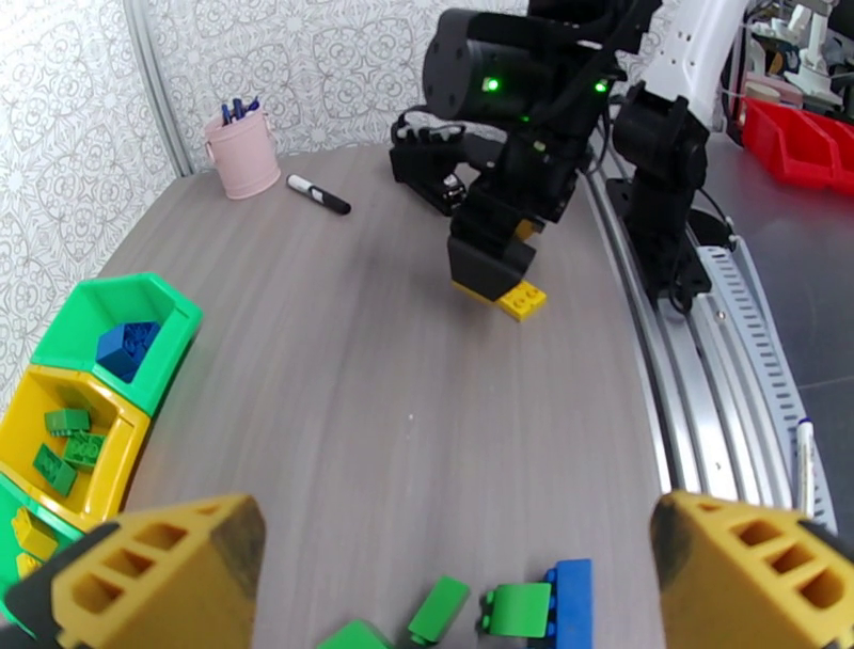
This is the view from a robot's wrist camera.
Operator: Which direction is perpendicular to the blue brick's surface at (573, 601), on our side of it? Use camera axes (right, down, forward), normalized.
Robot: [-0.11, -0.67, -0.73]
